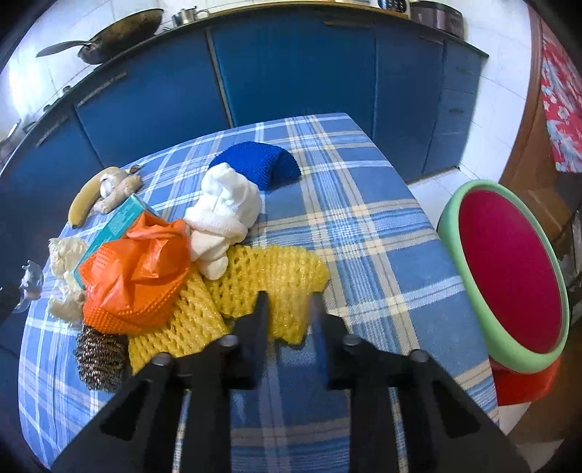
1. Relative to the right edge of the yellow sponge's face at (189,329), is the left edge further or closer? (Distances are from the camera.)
Further.
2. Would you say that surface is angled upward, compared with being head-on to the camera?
Yes.
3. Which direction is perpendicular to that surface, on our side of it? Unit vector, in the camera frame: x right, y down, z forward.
[-0.22, -0.48, -0.85]
